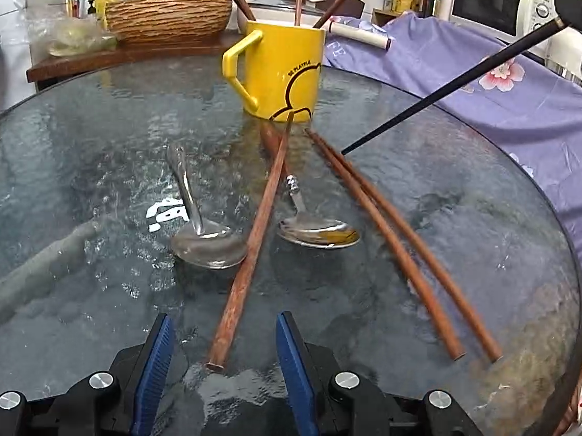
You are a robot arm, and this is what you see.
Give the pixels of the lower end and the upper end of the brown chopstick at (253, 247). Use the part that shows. (214, 370) and (289, 123)
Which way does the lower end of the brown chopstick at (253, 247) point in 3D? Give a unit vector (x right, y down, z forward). (-0.12, 0.61, -0.79)
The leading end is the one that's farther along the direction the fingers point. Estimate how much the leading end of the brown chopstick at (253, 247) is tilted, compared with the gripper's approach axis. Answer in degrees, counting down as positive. -28
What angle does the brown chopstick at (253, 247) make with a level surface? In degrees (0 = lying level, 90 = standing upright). 1°
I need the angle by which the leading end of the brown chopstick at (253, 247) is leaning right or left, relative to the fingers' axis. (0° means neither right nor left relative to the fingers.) 18° right
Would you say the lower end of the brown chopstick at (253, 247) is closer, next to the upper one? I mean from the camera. yep
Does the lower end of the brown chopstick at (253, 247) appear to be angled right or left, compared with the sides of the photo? left
